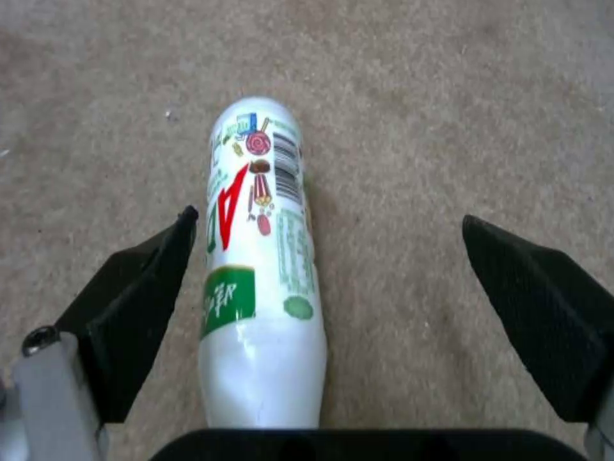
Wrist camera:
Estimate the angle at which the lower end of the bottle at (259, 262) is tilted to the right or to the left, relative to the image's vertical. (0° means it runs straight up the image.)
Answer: Right by 2 deg
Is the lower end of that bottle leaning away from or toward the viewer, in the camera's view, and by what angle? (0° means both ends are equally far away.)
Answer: Toward by 31 deg
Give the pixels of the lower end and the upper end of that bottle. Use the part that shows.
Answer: (264, 436) and (254, 97)
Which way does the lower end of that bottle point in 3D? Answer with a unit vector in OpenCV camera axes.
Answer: (0.11, 0.86, -0.50)
